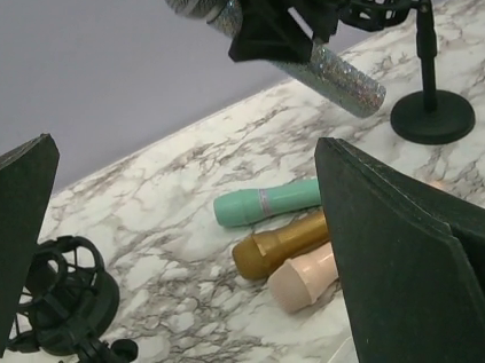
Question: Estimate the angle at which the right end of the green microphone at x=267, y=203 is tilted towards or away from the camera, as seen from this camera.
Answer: Away from the camera by 2°.

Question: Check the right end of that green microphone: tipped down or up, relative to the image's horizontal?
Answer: Up.

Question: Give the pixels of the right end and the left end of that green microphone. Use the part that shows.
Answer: x=320, y=191 and x=214, y=214

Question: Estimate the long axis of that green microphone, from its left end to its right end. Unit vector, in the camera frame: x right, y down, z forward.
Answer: (0.98, -0.22, 0.00)

